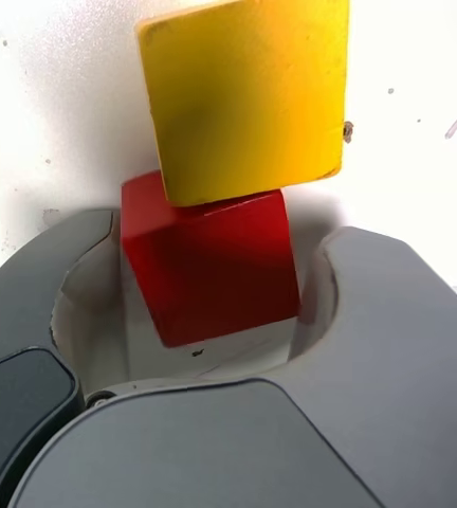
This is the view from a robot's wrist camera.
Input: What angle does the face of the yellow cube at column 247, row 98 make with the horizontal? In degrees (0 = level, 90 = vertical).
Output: 2°
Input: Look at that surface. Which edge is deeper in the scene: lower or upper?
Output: lower
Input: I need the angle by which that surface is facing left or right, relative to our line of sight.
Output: 13° right
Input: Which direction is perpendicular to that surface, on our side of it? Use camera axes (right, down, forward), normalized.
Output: (0.18, 0.49, -0.85)
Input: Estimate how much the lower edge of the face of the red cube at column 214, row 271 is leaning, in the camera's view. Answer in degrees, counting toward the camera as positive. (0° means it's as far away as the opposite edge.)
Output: -31
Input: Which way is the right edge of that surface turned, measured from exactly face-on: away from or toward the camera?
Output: away
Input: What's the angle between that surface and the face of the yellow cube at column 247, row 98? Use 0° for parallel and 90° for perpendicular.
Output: 1°
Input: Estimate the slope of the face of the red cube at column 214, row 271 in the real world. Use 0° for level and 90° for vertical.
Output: 3°
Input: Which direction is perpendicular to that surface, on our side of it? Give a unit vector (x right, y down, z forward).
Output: (0.18, 0.47, -0.86)
